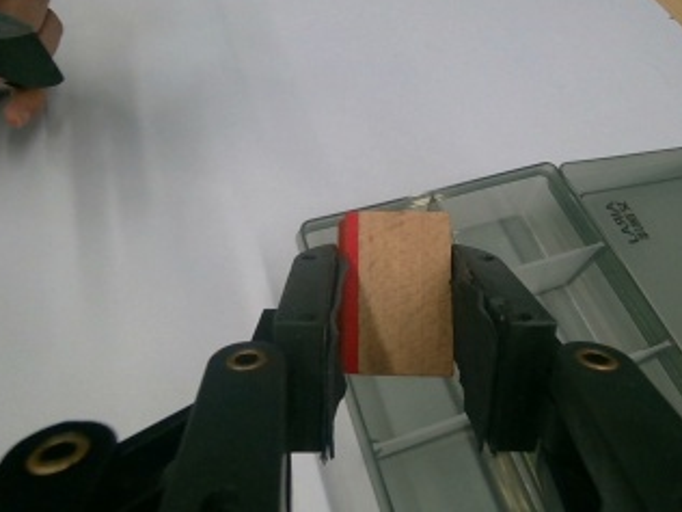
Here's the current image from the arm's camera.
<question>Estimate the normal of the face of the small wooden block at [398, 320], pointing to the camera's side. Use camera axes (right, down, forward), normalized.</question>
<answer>[-0.05, 0.17, -0.99]</answer>
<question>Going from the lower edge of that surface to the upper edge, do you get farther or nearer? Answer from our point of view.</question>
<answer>Nearer</answer>
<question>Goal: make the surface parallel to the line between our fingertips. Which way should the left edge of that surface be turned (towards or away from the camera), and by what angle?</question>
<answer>Turn it towards the camera by 2 degrees</answer>
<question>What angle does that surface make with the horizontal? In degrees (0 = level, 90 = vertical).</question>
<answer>38 degrees</answer>
